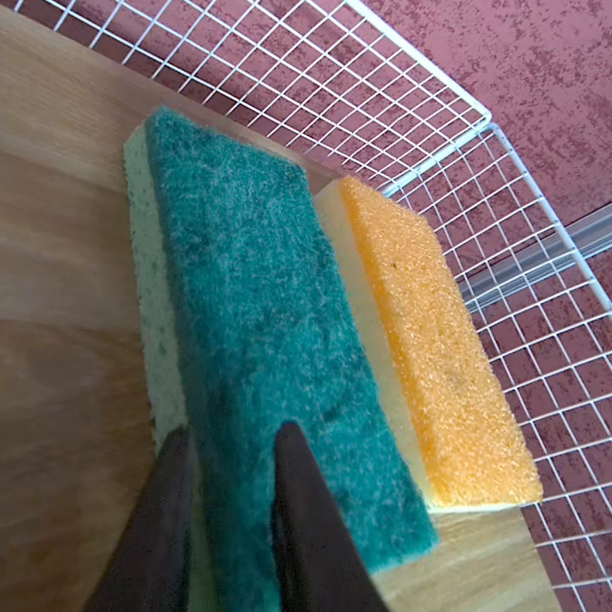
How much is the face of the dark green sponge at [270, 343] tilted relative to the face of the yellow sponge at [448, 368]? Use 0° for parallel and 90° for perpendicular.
2°
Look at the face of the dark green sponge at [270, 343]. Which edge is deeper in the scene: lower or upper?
The upper edge
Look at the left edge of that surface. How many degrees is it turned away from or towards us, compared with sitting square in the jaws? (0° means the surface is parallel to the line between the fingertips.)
38° towards us
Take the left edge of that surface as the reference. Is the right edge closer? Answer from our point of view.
Nope
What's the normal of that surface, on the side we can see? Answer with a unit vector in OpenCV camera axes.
(0.70, -0.43, -0.56)
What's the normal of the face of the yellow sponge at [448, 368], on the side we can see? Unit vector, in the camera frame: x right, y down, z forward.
(0.73, -0.41, -0.55)
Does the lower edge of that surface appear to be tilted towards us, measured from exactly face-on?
Yep
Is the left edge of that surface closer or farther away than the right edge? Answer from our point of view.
Closer
